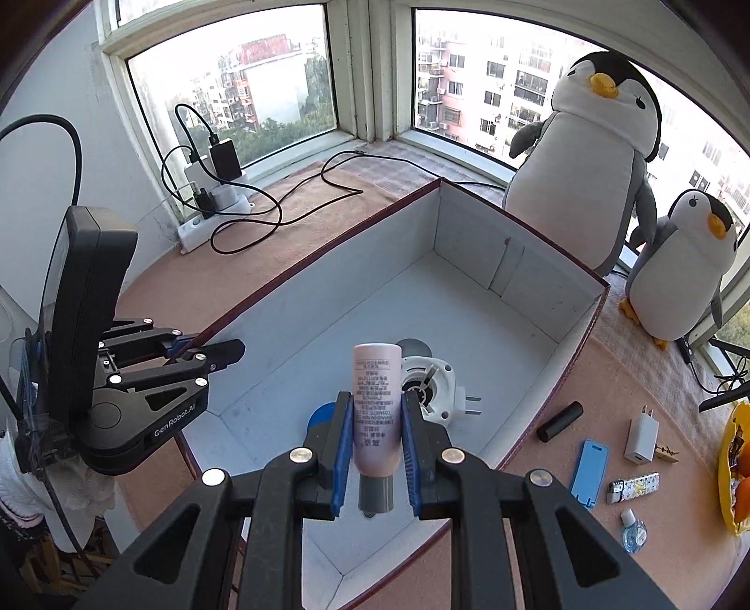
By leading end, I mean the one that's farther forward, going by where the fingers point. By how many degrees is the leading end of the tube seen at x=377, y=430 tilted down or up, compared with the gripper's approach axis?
66° up
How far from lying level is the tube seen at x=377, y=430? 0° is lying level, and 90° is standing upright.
22°
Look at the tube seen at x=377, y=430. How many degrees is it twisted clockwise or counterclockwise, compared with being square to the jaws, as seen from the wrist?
0°
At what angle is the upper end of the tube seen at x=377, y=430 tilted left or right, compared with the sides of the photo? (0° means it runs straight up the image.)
0°
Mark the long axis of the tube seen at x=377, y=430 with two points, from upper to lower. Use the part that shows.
x=377, y=343 and x=377, y=516
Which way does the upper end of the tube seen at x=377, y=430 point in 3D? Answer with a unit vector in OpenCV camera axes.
[0.00, -0.97, 0.23]
